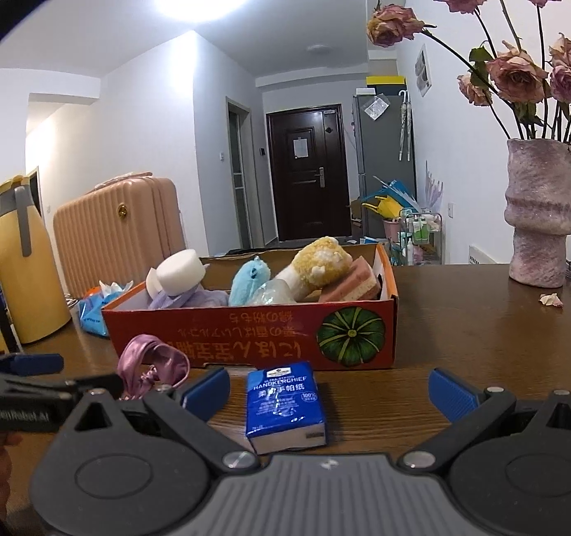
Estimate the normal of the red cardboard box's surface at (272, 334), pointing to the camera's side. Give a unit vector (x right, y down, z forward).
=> x=-0.21, y=0.33, z=-0.92
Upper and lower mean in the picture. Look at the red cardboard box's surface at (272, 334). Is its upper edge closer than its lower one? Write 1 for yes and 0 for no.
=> 1
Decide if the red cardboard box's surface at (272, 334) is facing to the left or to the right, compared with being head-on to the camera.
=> to the left
